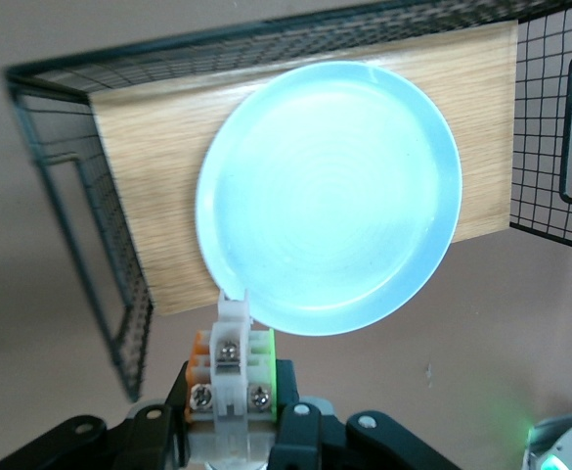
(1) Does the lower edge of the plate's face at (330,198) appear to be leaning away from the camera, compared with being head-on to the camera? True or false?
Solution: true
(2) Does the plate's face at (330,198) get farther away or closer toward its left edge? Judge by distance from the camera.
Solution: closer
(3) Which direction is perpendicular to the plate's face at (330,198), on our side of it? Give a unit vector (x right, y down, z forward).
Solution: x=0.26, y=0.30, z=-0.92
